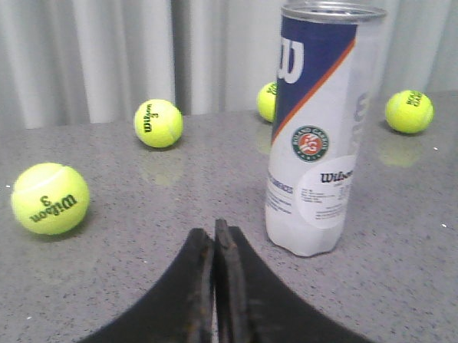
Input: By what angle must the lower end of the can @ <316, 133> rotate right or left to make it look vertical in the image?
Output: turn it 9 deg right
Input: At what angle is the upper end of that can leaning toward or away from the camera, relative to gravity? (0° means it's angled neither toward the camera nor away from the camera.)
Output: 1 deg away
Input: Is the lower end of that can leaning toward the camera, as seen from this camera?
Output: no
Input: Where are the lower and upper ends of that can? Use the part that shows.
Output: <298, 255> and <336, 1>
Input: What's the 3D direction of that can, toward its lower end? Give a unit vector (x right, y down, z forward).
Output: x=-0.03, y=0.88, z=0.47
